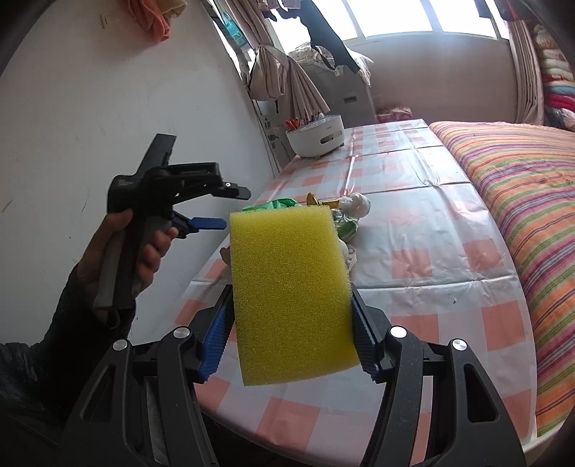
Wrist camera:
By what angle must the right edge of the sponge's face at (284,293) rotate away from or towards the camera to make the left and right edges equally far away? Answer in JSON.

{"turn": "towards", "degrees": 1}

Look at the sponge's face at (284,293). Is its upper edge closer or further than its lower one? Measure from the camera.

further

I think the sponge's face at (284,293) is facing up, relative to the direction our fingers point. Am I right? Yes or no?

yes

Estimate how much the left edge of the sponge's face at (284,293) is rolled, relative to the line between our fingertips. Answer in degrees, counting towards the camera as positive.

2

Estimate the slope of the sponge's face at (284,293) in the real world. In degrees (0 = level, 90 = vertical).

35°

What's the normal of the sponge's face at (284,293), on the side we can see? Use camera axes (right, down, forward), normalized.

[0.04, -0.47, -0.88]

